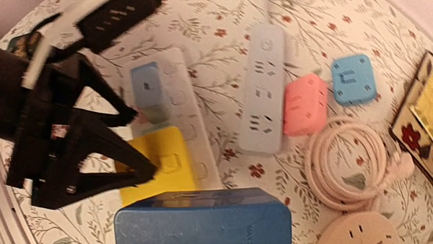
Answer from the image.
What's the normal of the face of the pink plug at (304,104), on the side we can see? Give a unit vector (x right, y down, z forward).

[-0.84, -0.35, -0.41]

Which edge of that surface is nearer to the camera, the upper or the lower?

the lower edge

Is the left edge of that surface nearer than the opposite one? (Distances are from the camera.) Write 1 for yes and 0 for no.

0

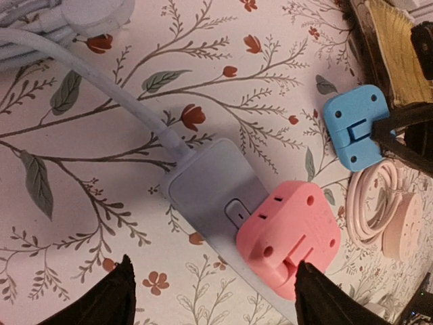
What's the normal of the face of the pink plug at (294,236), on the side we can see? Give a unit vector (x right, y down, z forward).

[0.41, 0.00, -0.91]

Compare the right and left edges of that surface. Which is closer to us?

the left edge

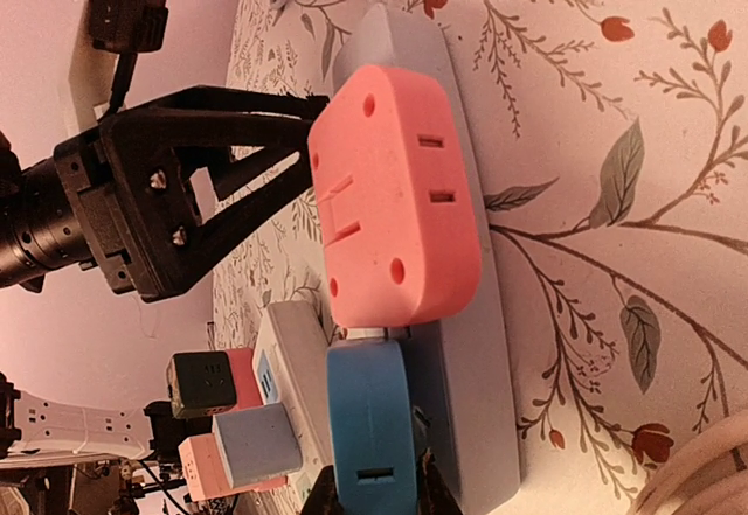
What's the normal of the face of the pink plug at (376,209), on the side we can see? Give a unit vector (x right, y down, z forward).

[-0.86, 0.07, -0.51]

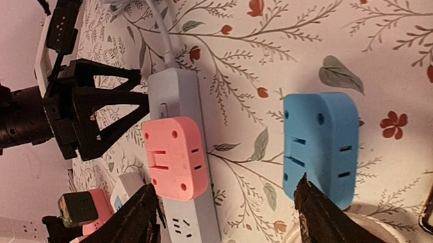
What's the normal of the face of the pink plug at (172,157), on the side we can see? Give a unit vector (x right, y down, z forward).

[-0.64, 0.14, -0.75]

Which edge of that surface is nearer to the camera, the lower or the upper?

the upper edge

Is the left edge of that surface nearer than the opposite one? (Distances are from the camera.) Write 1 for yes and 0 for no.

0

